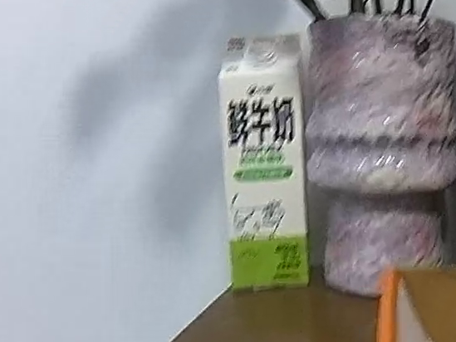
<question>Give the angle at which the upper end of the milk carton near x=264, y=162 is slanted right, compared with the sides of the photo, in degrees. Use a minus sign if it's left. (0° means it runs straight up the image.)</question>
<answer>-2</answer>
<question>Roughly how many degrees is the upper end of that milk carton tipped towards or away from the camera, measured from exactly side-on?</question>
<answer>Towards by 6 deg</answer>
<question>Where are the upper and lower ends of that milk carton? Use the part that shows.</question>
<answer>x=261, y=36 and x=270, y=288</answer>
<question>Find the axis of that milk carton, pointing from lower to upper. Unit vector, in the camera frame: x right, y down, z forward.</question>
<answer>(-0.07, -0.99, -0.11)</answer>
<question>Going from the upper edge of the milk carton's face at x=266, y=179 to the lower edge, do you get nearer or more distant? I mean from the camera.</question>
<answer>More distant</answer>
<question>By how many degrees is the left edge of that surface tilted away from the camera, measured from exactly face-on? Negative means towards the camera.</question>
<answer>5</answer>
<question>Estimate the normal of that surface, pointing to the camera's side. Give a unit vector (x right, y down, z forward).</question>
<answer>(-0.15, 0.13, -0.98)</answer>
